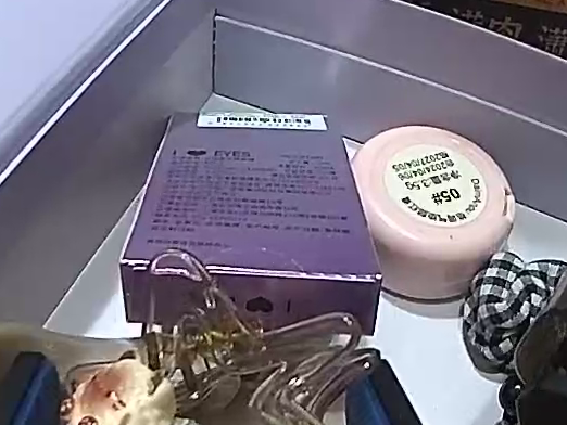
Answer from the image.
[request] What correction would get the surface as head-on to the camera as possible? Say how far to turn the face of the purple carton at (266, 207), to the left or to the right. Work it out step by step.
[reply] Normal (right, down, forward): x=0.07, y=-0.87, z=-0.49
Result: turn it 6° to the left
